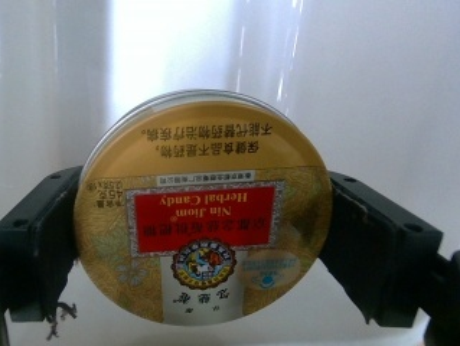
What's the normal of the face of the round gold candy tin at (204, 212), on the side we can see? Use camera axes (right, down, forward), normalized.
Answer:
(0.24, 0.34, -0.91)
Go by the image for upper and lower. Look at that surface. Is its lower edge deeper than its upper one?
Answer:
yes
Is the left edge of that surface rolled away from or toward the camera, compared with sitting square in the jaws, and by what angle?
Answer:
toward the camera by 3 deg
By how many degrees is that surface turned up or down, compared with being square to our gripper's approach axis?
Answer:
down by 2 deg
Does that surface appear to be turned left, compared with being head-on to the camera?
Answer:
no
